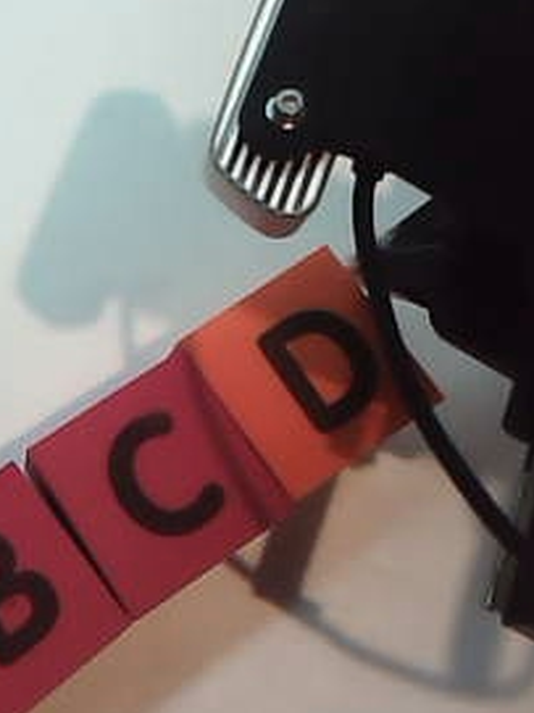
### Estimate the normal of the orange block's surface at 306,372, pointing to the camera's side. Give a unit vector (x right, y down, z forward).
(0.17, -0.18, -0.97)

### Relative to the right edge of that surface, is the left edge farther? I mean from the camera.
No

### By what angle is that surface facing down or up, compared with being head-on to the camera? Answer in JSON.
{"direction": "up", "degrees": 10}

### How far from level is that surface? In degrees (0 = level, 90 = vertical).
1 degree

